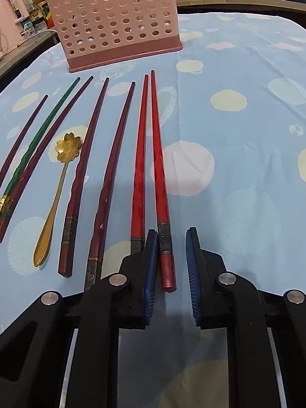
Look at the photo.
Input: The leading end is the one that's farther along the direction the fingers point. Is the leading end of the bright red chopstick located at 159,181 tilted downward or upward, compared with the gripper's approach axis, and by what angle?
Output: 38° upward
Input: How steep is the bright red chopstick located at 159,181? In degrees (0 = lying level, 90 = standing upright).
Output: 1°
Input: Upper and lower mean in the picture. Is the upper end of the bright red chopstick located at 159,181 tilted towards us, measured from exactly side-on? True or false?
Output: false
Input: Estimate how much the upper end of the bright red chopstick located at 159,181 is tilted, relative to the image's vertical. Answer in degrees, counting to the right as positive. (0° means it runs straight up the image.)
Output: -5
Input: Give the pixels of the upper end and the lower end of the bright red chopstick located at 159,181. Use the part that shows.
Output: 152,70 and 169,292
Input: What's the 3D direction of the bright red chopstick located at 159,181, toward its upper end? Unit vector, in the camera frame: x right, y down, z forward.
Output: (-0.05, -0.85, 0.53)
